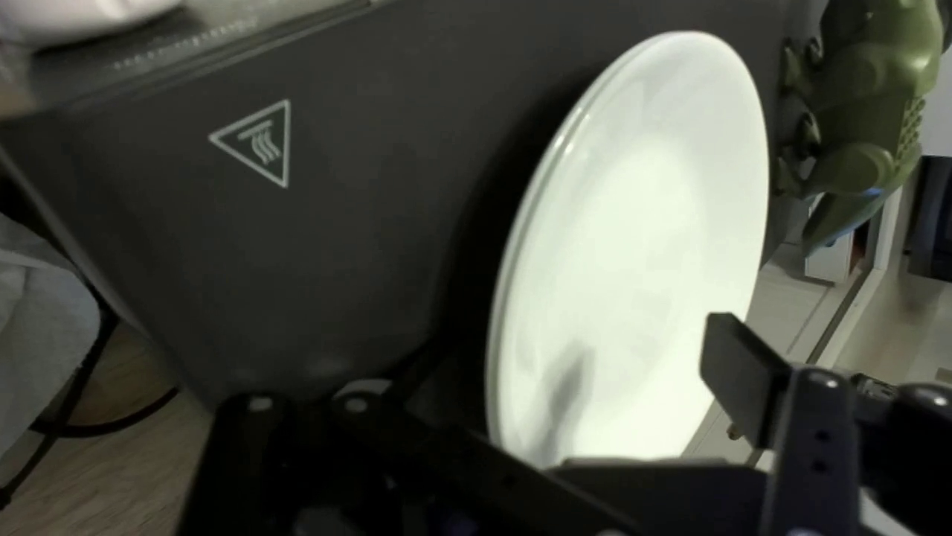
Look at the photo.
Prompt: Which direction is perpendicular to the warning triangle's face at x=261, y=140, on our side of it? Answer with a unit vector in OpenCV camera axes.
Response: [0.69, 0.26, -0.68]

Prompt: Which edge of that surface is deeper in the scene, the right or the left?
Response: right

